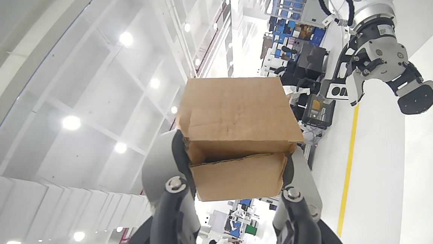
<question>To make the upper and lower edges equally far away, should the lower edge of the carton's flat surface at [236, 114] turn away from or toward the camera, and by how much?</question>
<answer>turn it 52° away from the camera</answer>
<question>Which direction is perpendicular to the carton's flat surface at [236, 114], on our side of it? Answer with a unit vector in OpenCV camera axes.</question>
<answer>(-0.05, -0.76, -0.64)</answer>
